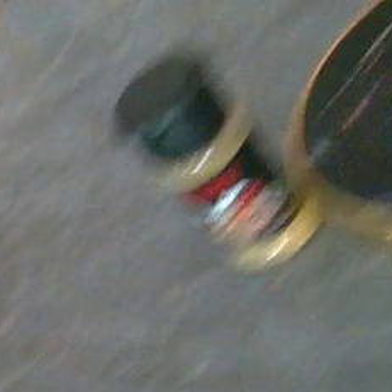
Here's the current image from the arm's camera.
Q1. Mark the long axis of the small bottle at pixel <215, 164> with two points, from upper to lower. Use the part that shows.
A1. <143, 71> and <287, 257>

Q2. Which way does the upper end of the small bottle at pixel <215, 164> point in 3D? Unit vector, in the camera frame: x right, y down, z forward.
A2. [-0.51, -0.63, -0.59]

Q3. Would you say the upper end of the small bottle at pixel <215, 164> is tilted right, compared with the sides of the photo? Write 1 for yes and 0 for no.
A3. 0

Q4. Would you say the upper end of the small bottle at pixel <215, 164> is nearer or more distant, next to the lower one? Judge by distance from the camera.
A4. nearer

